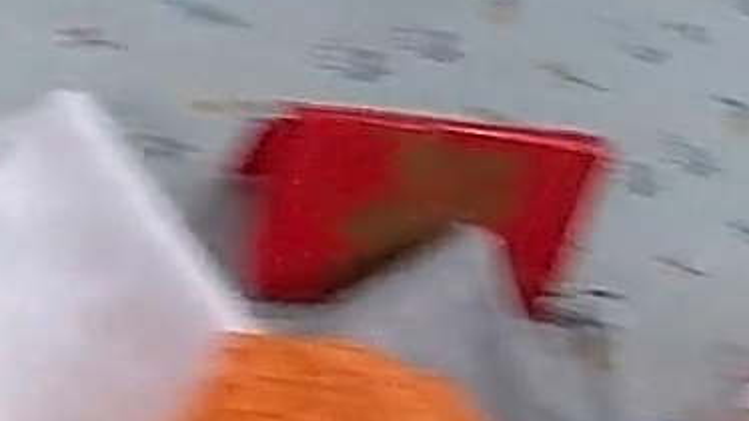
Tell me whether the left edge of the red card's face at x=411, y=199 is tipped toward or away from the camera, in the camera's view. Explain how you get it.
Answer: Normal (right, down, forward): x=0.30, y=0.40, z=-0.87
Result: Toward.
